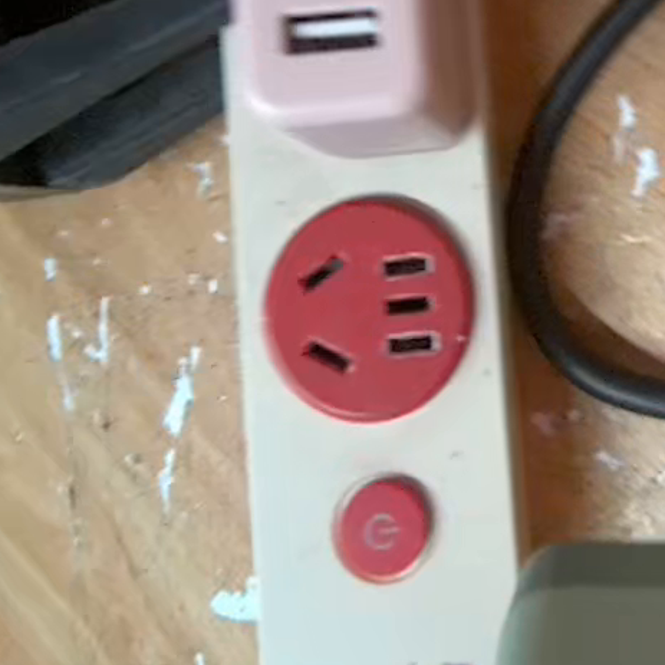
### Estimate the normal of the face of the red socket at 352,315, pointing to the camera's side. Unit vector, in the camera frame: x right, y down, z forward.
x=-0.33, y=0.13, z=-0.94

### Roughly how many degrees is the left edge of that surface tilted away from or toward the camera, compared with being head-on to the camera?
18° away from the camera.

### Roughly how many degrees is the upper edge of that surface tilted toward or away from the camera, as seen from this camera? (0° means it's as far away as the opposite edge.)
7° toward the camera.

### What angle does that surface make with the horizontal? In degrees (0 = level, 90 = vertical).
18°.

